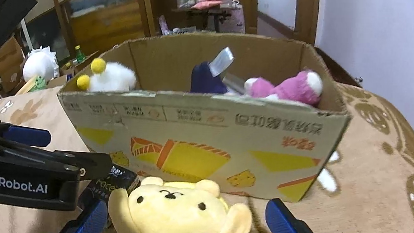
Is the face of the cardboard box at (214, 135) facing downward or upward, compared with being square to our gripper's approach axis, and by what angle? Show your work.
Normal (right, down, forward): (-0.22, 0.63, -0.74)
Fingers: (-0.11, -0.11, 0.99)
Result: 35 degrees down.
